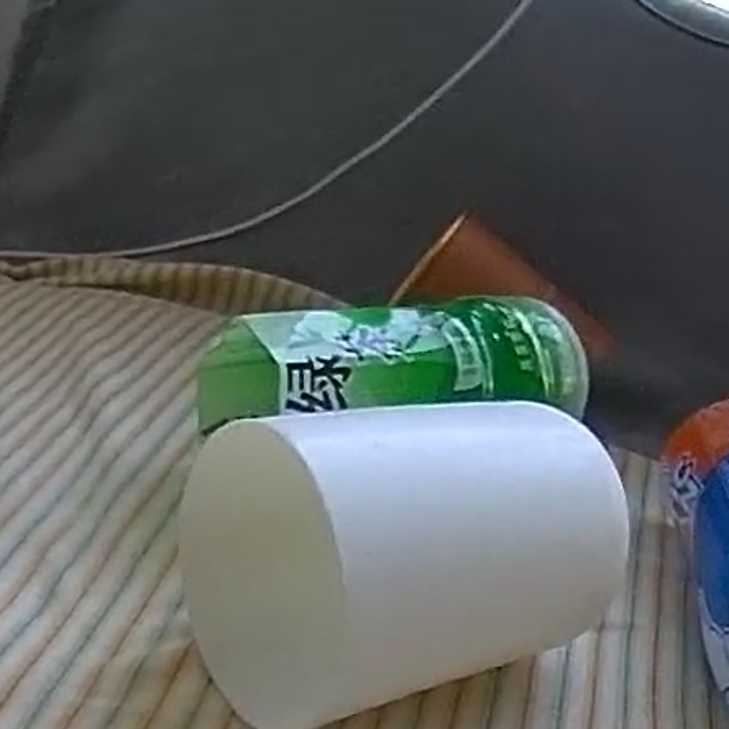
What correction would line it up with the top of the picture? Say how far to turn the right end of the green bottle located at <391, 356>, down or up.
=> Turn it 4° down
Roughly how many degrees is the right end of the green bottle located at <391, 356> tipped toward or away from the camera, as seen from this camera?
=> 32° away from the camera
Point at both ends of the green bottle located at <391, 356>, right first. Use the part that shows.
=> <589, 350> and <195, 378>
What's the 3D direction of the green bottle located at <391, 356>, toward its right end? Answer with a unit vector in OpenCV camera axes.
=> (0.87, -0.04, 0.48)
